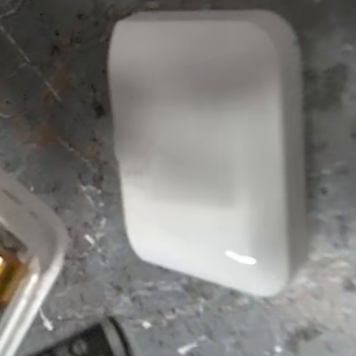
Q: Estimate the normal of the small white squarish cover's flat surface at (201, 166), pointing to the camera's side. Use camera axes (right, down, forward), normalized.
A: x=-0.46, y=0.36, z=-0.81
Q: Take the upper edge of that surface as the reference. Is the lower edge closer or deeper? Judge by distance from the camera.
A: Deeper.
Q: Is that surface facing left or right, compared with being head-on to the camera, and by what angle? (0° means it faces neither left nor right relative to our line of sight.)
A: Left by 27 degrees.
